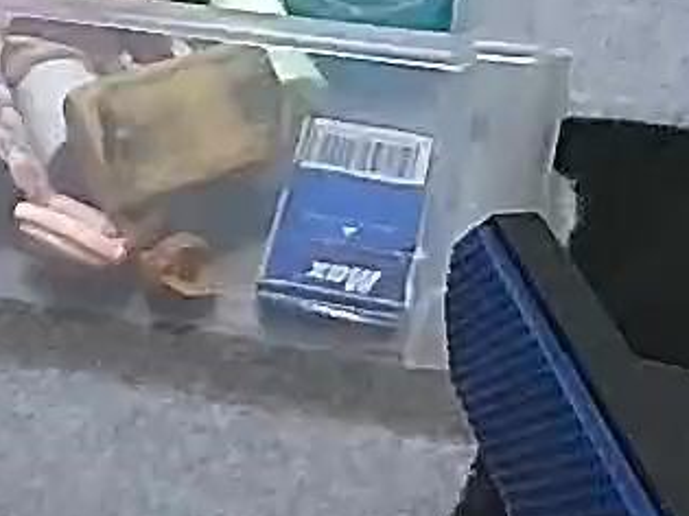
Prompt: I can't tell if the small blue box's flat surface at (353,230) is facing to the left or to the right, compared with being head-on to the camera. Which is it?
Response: left

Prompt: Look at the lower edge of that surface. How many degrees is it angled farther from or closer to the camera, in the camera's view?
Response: 48° farther

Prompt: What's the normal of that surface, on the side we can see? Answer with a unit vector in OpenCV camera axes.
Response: x=-0.17, y=0.75, z=-0.64

